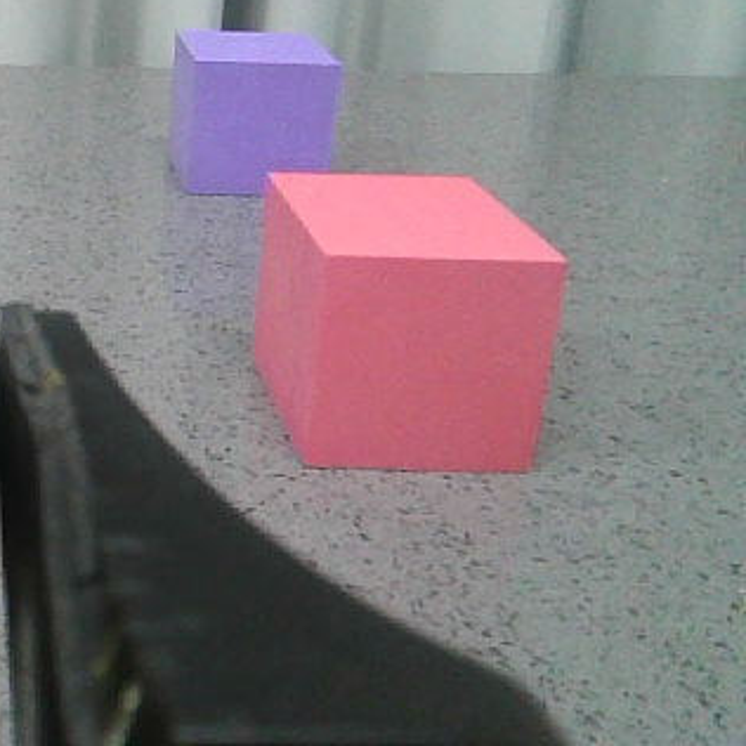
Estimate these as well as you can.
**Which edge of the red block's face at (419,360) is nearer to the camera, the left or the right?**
The left edge

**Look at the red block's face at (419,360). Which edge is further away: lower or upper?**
The lower edge

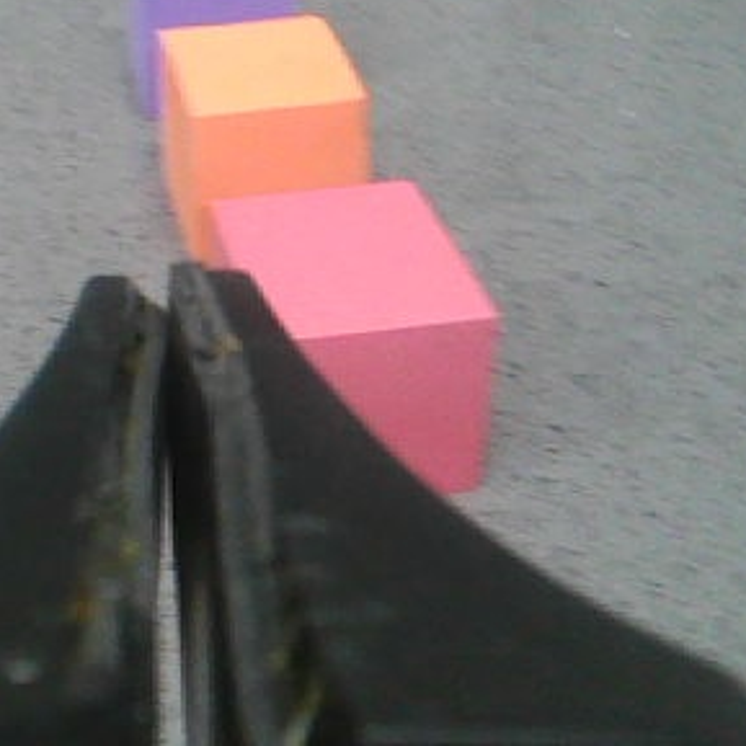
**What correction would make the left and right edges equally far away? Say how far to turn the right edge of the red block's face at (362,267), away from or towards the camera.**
Turn it 7° towards the camera

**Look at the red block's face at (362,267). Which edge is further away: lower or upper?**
The upper edge

